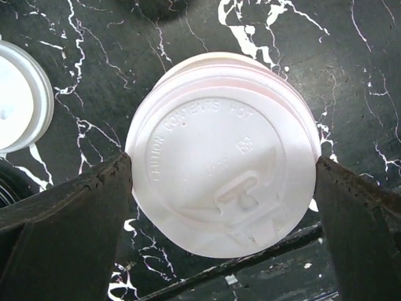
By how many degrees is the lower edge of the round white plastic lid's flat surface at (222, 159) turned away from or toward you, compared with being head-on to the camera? Away by 22 degrees
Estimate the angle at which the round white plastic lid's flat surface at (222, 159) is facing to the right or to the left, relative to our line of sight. Left by 2 degrees
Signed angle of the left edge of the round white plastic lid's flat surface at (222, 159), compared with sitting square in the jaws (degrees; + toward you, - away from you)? -1
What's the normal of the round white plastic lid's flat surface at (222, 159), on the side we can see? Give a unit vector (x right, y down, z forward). (-0.10, 0.35, -0.93)
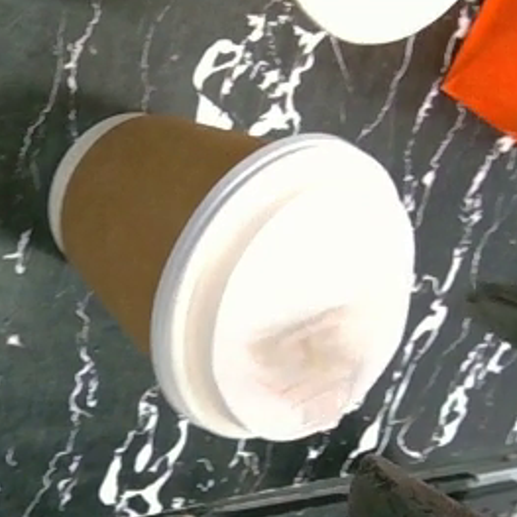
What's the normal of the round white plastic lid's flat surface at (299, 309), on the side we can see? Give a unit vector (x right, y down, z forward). (0.67, 0.27, -0.70)
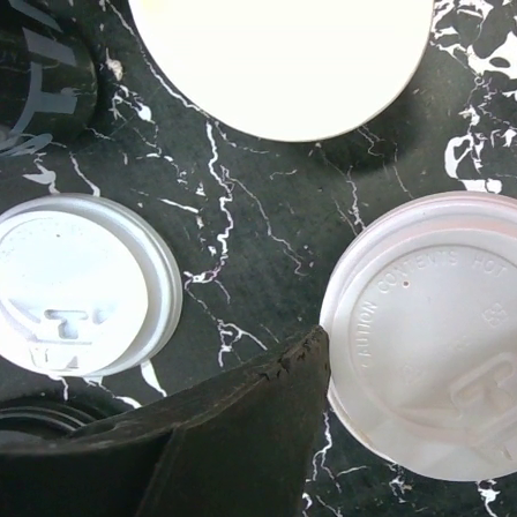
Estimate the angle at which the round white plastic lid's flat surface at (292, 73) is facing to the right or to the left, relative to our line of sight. Left by 13 degrees
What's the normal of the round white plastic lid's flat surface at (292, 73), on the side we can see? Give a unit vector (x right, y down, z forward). (-0.28, 0.18, -0.94)
